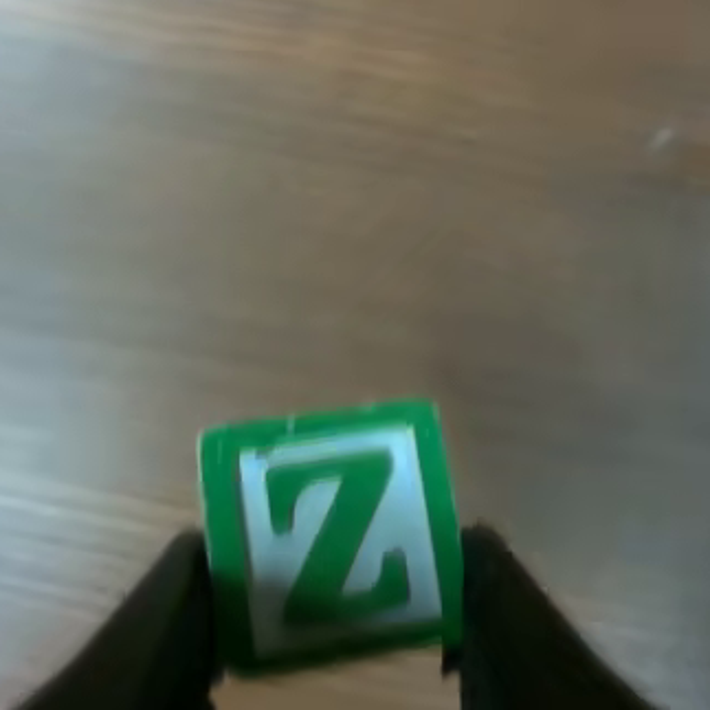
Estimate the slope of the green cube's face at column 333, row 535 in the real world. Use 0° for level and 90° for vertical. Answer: 29 degrees.
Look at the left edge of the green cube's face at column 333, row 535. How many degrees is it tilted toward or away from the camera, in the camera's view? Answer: Toward by 4 degrees.
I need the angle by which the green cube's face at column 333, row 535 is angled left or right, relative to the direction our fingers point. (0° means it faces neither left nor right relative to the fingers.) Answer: Right by 5 degrees.
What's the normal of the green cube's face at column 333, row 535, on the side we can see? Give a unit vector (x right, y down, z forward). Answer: [0.10, -0.17, -0.98]
